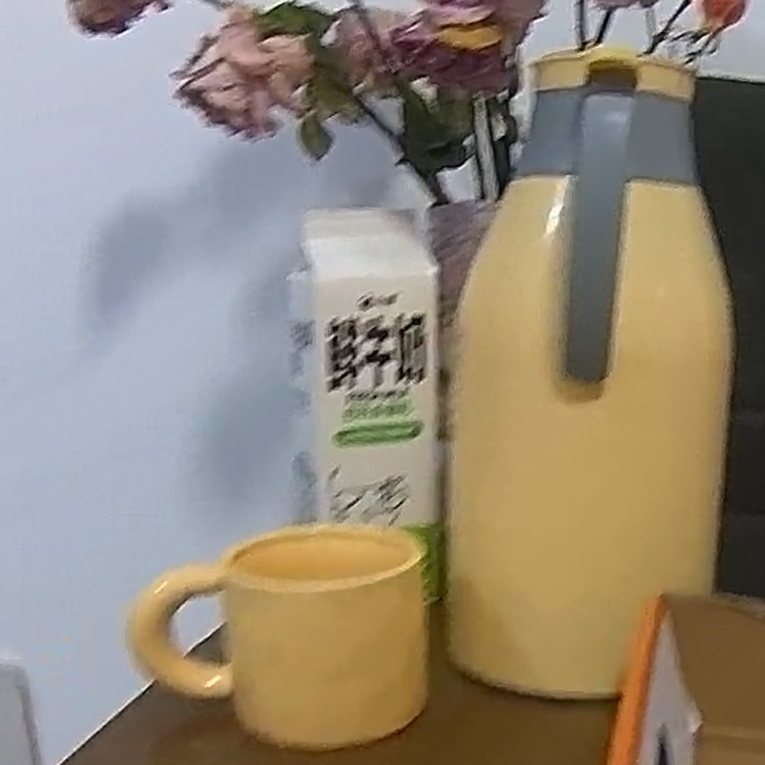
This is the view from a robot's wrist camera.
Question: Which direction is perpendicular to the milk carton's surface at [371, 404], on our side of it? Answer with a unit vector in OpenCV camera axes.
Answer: (0.21, 0.11, -0.97)

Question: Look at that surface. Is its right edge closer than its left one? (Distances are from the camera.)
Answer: no

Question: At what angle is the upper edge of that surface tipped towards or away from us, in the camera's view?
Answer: towards us by 7 degrees

